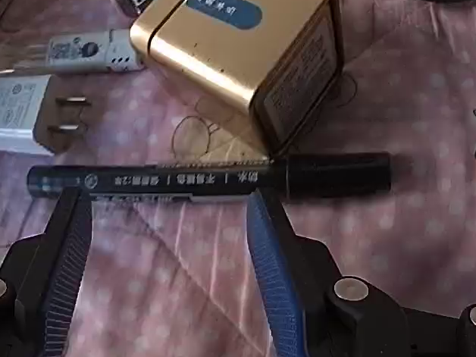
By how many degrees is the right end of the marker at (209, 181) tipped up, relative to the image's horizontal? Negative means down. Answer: 1
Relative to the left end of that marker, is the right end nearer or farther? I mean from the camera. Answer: Nearer.
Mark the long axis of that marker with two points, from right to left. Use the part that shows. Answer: (390, 172) and (27, 179)
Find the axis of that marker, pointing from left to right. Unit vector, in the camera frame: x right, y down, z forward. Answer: [0.97, -0.02, -0.23]
